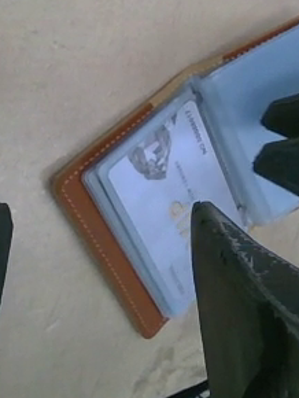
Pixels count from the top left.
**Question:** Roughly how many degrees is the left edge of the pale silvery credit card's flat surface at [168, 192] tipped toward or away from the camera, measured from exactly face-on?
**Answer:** 40 deg toward.

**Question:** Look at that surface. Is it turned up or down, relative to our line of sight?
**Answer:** Down.

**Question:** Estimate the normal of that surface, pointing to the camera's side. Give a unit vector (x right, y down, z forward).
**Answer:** x=0.60, y=0.28, z=-0.75

